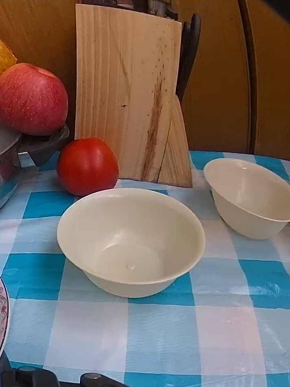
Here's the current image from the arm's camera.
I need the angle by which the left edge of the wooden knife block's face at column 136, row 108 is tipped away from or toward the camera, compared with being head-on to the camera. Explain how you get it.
Normal (right, down, forward): (-0.10, 0.50, -0.86)
Result: Away from the camera by 5°
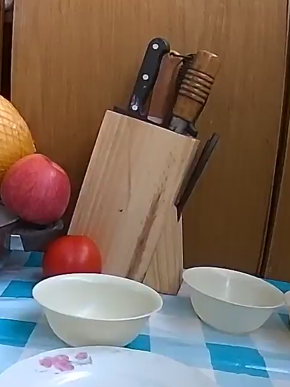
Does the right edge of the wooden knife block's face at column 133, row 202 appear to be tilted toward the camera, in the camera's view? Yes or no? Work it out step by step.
Normal (right, down, forward): (-0.19, 0.10, -0.98)
Result: Yes
